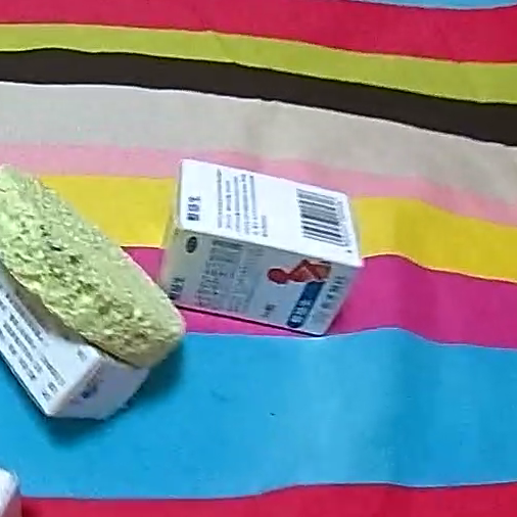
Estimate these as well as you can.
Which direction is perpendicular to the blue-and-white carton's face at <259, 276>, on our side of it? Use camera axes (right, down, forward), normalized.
[0.04, 0.69, -0.72]

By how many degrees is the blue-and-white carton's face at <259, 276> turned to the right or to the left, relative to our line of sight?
3 degrees right

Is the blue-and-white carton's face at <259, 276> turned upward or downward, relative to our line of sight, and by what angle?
46 degrees down

